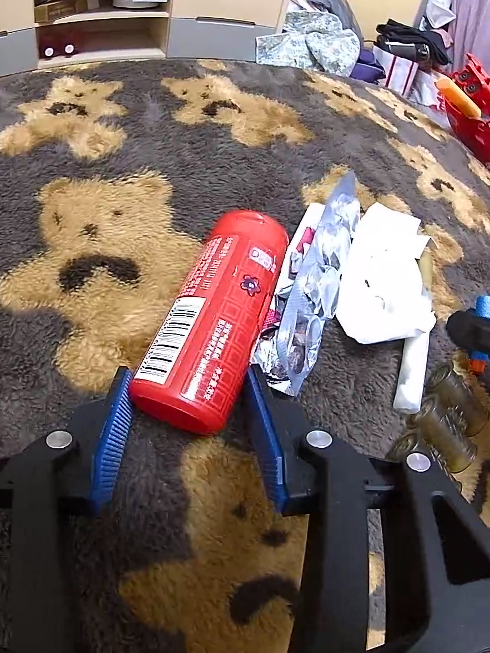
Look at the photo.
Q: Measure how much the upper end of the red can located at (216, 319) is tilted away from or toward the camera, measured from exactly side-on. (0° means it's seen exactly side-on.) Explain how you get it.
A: Ends: upper (257, 211); lower (173, 427)
Axis, lower to upper (right, down, forward): x=0.27, y=-0.83, z=0.49
Result: Away by 33°.
